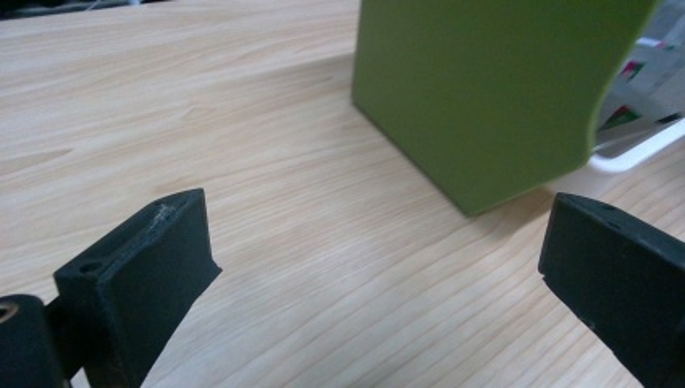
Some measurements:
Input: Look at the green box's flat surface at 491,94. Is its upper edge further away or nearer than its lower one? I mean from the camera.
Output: nearer
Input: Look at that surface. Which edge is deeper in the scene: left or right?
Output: left
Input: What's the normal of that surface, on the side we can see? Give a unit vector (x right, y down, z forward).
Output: x=-0.85, y=0.34, z=-0.40
